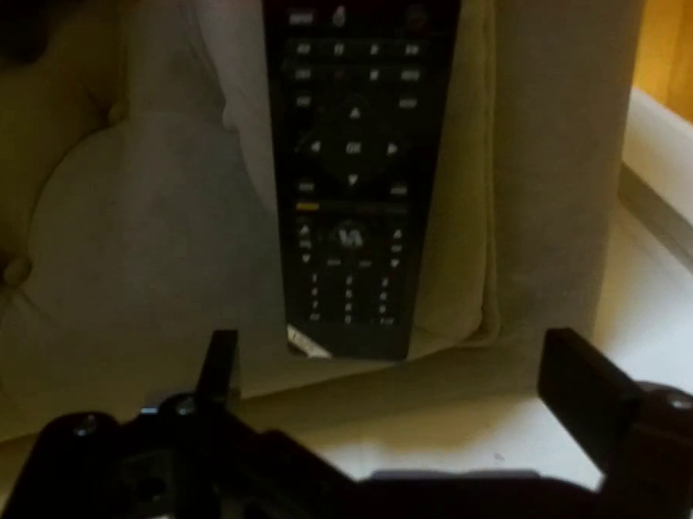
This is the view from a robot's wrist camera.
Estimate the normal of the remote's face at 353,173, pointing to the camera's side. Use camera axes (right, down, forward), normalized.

(-0.04, 0.66, -0.75)

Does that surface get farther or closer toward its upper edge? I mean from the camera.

Closer

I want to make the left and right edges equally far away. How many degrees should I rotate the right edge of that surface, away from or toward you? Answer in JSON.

{"turn": "away", "degrees": 1}

